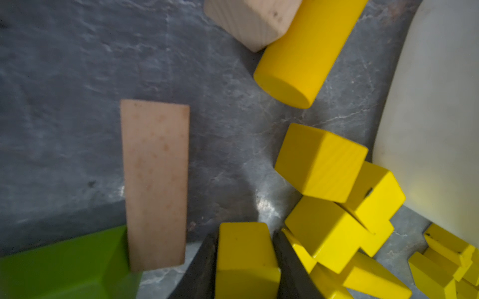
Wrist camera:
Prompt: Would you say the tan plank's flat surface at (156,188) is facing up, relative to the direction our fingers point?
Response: yes

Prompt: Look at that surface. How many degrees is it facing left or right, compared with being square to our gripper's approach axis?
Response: right by 16 degrees

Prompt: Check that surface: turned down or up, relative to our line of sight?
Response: down

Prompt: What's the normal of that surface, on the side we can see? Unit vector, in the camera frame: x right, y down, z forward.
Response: (0.27, 0.27, -0.93)

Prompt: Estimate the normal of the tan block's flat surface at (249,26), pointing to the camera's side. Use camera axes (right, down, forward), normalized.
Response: (-0.48, 0.88, 0.08)

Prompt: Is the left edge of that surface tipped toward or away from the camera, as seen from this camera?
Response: away

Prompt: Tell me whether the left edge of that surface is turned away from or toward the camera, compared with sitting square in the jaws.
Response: away

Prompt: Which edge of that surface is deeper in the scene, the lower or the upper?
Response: lower

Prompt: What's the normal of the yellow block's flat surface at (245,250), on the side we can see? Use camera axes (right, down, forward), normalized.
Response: (0.03, -0.97, -0.25)

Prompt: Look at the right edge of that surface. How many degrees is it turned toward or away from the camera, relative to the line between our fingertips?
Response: away by 2 degrees

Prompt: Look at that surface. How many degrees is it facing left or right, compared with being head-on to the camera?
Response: right by 4 degrees

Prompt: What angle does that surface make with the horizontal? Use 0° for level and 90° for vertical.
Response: 89 degrees

